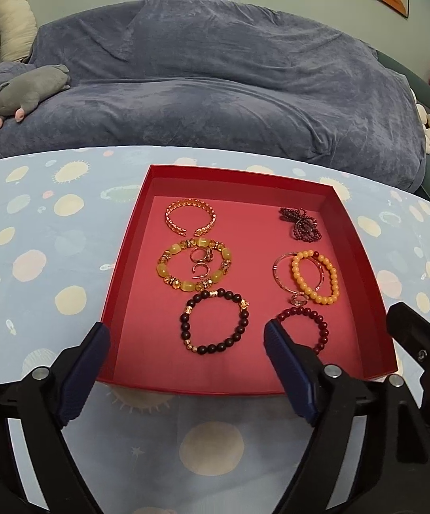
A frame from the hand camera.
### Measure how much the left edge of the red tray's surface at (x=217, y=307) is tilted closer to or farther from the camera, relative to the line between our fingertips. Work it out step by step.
Normal (right, down, forward): [0.11, -0.60, -0.79]
Line between the fingertips: [0.99, 0.01, 0.14]
Result: 0 degrees.

